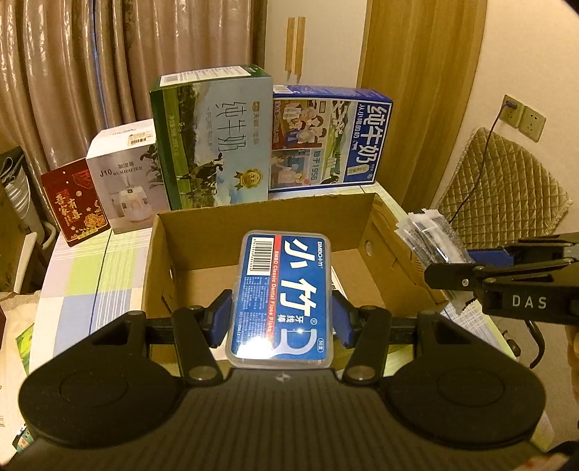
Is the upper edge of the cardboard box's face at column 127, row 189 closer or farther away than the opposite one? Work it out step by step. Normal (right, down, forward): [0.36, 0.68, -0.64]
Result: Closer.
